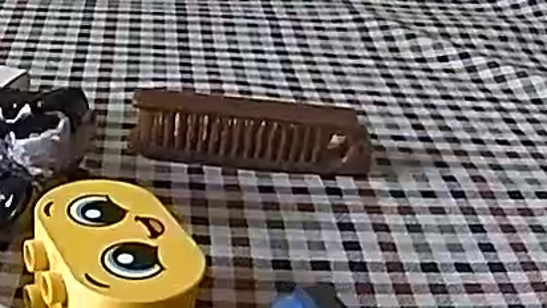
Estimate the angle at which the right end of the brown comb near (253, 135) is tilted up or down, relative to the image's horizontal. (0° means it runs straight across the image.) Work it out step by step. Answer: Ends: right (375, 147); left (130, 122)
Result: 6 degrees down
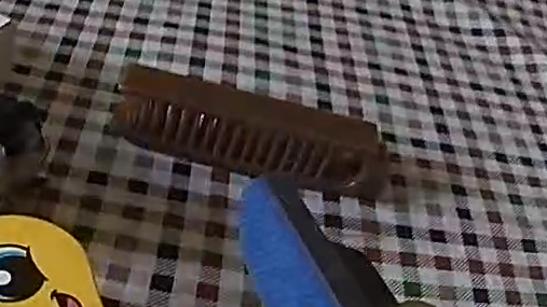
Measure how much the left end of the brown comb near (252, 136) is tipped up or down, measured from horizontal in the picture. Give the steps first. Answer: Ends: left (116, 99); right (389, 169)
Result: 14 degrees up
